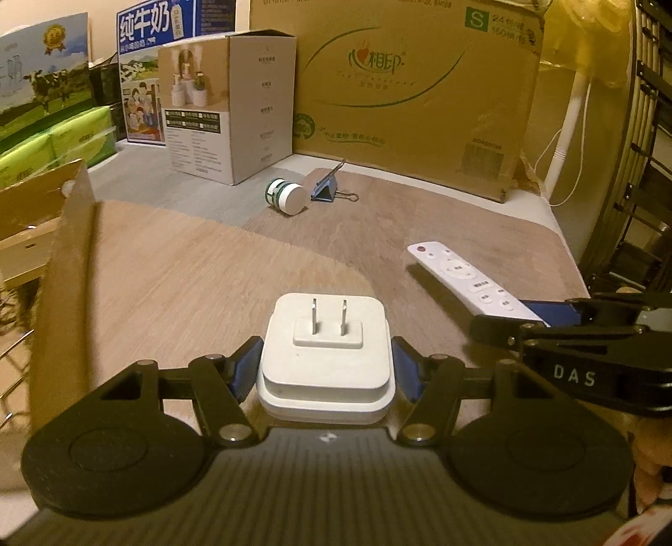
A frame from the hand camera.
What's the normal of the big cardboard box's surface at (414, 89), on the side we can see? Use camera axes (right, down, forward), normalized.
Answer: (-0.33, 0.61, -0.72)
